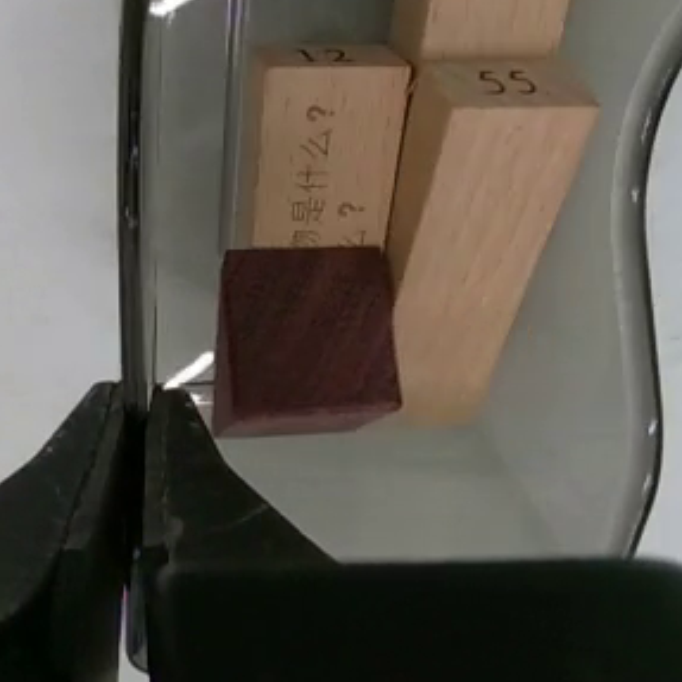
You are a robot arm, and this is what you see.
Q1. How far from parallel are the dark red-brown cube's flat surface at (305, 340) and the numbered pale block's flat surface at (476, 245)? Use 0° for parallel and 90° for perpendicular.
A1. 57°

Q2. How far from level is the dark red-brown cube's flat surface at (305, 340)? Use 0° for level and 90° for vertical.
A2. 54°

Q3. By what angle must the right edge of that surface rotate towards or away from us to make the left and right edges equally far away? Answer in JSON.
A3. {"turn": "towards", "degrees": 7}

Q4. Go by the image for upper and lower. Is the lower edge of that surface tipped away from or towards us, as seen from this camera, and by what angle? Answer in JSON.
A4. {"direction": "towards", "degrees": 18}

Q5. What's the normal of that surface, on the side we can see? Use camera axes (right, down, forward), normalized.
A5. x=0.16, y=-0.31, z=-0.94

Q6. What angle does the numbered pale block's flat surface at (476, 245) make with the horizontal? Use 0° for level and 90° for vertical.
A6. 28°

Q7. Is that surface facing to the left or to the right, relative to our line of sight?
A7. right

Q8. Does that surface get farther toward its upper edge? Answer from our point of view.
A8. no

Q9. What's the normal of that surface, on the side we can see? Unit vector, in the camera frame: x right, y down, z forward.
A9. x=0.19, y=0.62, z=-0.76

